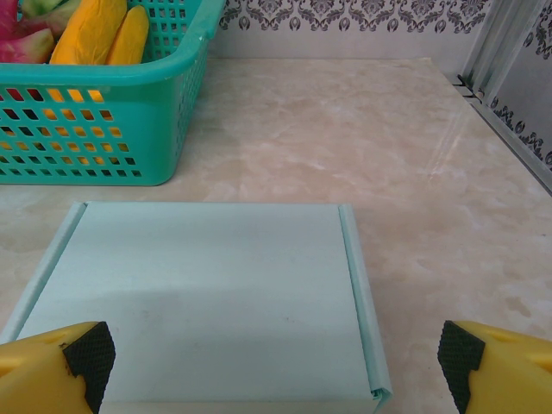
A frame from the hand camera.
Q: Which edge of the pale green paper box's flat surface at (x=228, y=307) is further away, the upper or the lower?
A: the upper edge
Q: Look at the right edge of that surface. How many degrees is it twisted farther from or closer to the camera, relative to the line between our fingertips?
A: 1 degree farther from the camera
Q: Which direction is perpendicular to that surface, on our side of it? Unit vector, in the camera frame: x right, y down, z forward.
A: [0.01, -0.69, -0.72]
